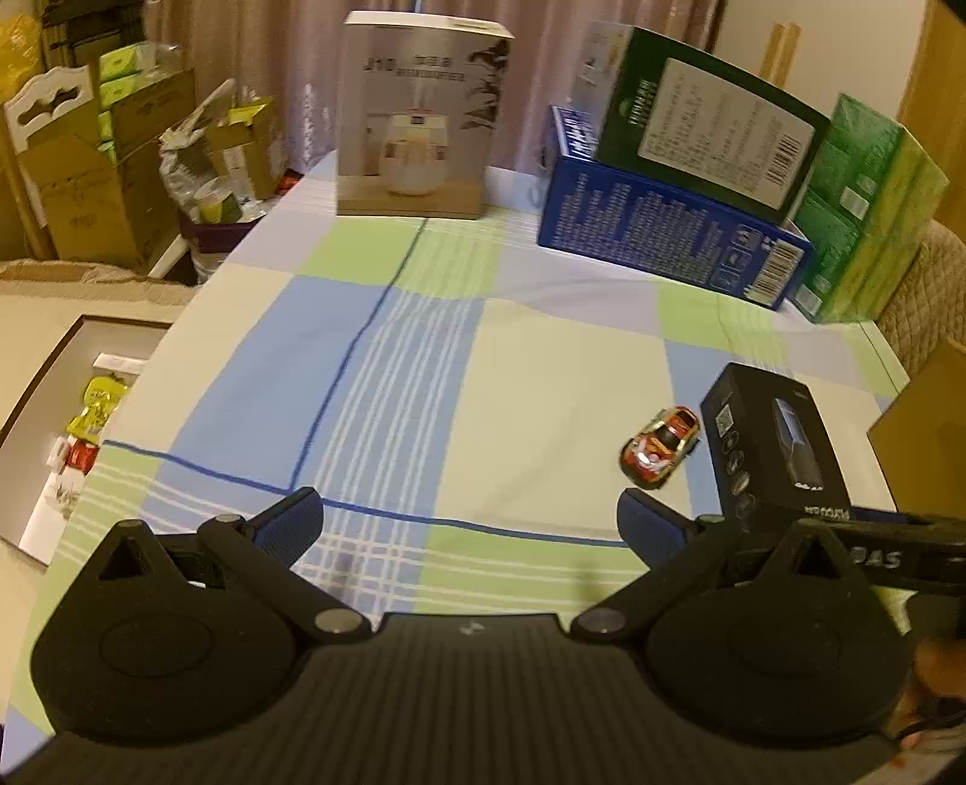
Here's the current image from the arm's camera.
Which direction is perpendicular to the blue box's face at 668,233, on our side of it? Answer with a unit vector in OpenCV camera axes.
(-0.09, 0.73, -0.67)
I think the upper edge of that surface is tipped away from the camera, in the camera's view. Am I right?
no
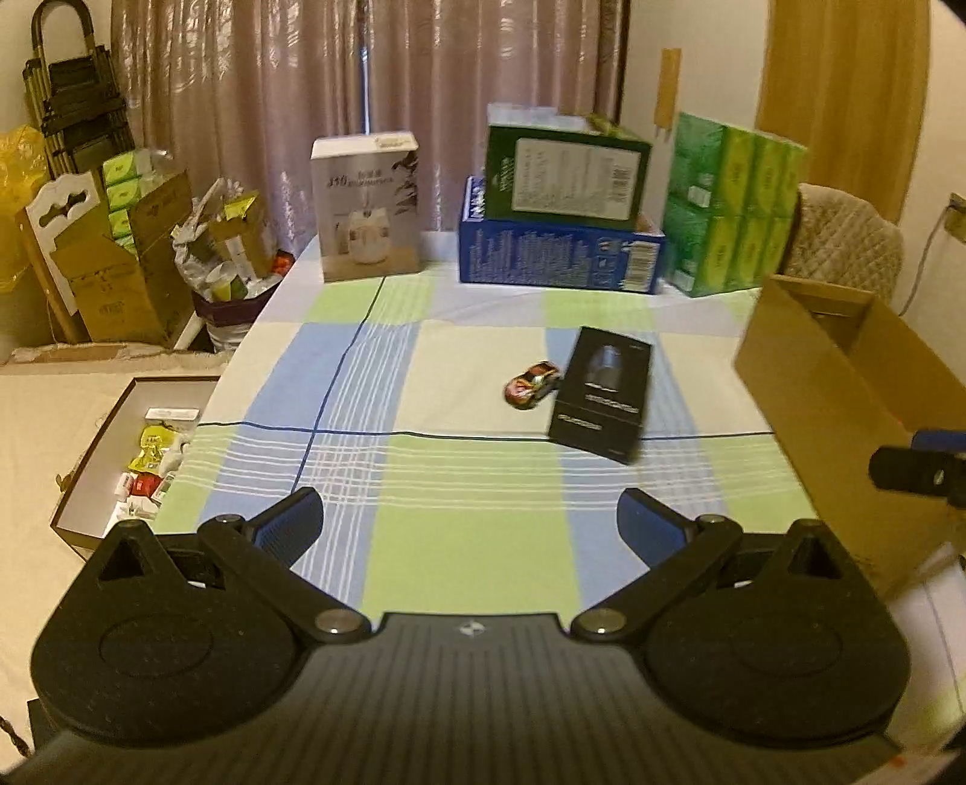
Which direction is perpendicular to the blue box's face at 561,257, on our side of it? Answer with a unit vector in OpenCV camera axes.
(0.01, 0.65, -0.76)
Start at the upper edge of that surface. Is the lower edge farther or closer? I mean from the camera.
farther
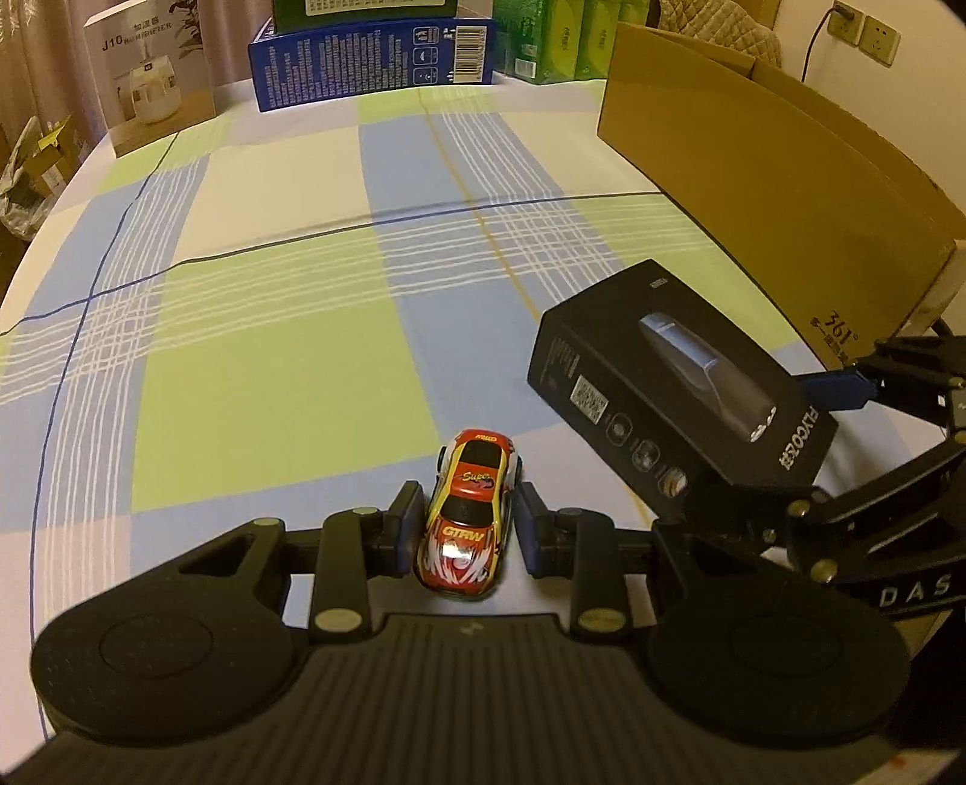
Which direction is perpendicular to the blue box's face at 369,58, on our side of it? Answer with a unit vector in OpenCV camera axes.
(0.32, 0.80, -0.51)
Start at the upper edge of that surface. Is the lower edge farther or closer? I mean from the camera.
farther
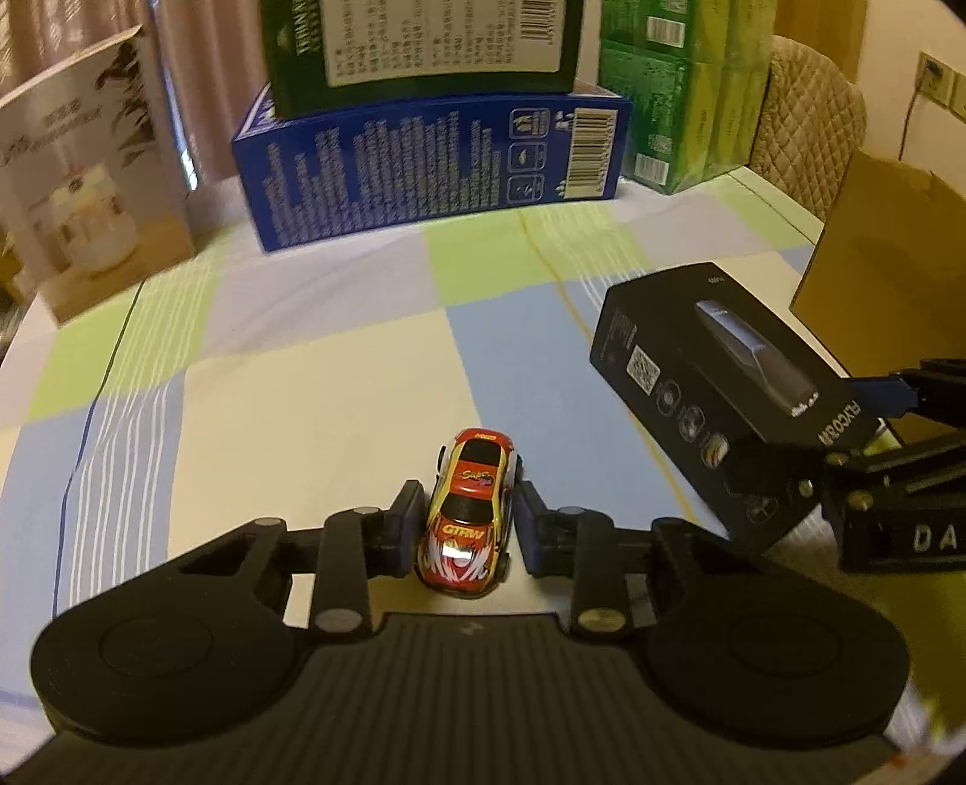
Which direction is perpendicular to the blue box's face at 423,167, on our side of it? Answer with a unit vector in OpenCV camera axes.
(0.32, 0.73, -0.60)
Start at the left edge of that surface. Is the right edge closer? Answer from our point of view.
no
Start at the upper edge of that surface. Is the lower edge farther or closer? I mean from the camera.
farther
